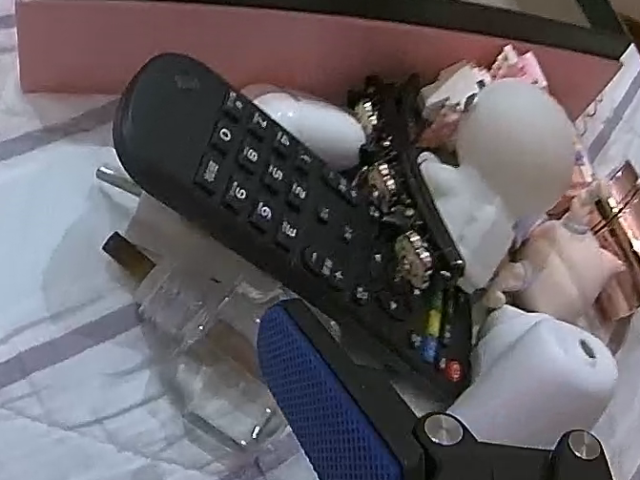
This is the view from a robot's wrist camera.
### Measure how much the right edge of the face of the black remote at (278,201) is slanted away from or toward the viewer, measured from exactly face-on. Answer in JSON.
{"direction": "away", "degrees": 44}

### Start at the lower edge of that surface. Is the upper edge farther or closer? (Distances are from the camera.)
farther

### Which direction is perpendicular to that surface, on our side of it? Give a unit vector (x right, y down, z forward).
(0.69, -0.33, -0.64)

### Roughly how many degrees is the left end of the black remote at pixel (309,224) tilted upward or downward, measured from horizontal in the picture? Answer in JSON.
{"direction": "up", "degrees": 37}

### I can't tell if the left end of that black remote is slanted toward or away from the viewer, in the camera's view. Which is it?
toward

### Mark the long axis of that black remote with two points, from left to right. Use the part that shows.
(123,91) and (483,364)

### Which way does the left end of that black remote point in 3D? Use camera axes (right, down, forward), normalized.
(-0.71, -0.52, -0.48)

